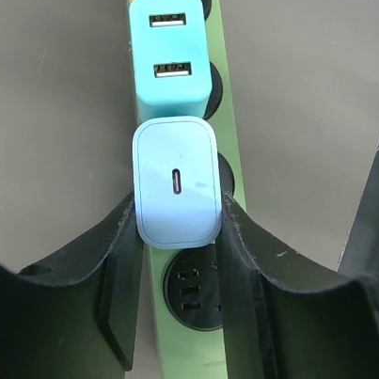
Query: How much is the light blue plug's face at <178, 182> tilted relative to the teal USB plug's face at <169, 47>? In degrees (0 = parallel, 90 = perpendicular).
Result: 1 degree
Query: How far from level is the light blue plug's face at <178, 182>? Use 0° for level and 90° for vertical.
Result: 1 degree
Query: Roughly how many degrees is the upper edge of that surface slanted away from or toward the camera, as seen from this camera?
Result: Away from the camera by 2 degrees
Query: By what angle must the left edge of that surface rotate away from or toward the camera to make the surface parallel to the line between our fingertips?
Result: Turn it away from the camera by 6 degrees
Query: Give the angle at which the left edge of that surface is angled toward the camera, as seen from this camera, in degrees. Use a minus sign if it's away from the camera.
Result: 5
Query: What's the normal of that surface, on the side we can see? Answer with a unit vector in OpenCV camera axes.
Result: x=0.12, y=-0.02, z=-0.99
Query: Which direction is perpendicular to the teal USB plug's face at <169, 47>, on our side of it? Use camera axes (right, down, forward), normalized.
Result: x=0.10, y=-0.02, z=-0.99
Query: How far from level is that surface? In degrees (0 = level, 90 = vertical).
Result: 0 degrees
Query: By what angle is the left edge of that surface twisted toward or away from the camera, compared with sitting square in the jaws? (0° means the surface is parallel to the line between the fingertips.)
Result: Toward the camera by 5 degrees
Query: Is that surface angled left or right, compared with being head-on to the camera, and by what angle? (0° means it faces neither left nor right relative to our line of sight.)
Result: Right by 3 degrees
